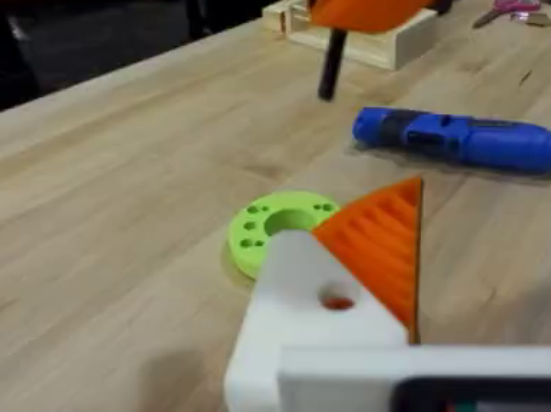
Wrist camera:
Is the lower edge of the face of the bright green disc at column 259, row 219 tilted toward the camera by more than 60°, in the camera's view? No.
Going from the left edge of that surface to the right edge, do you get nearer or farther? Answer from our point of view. Nearer.
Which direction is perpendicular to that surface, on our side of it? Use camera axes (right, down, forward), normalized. [-0.08, -0.78, -0.63]
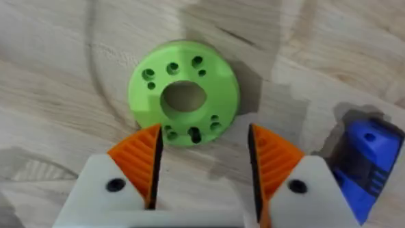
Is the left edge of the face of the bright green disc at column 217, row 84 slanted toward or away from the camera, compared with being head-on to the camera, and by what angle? 4° toward the camera.
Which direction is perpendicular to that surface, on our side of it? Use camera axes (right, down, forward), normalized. [0.01, 0.49, -0.87]
